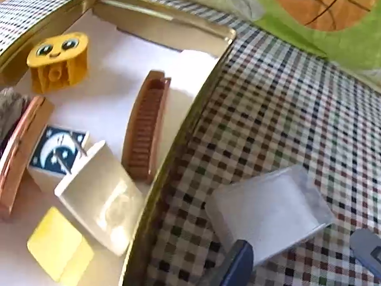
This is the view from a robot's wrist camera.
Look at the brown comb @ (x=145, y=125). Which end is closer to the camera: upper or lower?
The lower end.
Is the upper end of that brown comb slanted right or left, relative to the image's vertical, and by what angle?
12 degrees right.
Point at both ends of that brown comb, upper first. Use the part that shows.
(x=159, y=71) and (x=136, y=181)
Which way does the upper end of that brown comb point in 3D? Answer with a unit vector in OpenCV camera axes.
(0.03, -0.80, 0.60)
